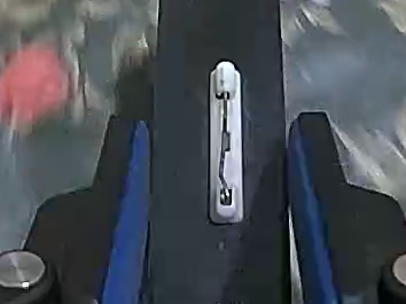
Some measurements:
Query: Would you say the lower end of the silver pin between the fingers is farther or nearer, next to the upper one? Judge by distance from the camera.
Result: Nearer
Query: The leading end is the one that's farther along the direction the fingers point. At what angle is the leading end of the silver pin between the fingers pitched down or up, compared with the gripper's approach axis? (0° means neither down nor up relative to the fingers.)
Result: 37° up
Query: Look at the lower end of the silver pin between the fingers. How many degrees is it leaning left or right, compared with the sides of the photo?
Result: 0°
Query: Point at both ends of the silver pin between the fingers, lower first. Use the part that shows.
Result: (226, 223) and (225, 60)
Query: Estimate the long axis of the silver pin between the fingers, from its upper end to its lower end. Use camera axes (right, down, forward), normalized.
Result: [-0.01, 0.93, -0.37]
